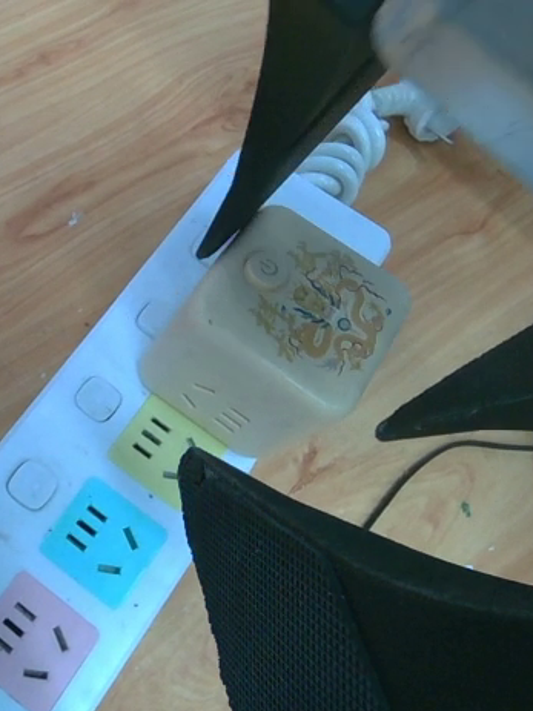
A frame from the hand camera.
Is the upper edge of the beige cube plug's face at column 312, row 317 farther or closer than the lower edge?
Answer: Farther.
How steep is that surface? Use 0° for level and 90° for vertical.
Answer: 1 deg.
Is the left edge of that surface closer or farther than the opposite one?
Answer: Closer.
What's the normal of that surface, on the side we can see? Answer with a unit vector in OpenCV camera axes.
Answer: x=0.43, y=-0.36, z=-0.83
